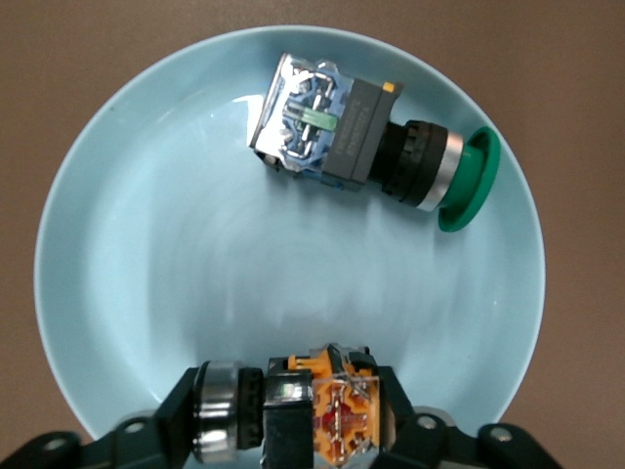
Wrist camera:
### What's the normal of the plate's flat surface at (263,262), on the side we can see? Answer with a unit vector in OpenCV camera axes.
[0.02, 0.07, -1.00]

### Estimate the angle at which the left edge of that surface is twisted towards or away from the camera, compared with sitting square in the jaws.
Towards by 2°

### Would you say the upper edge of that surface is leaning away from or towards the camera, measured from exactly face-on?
Towards

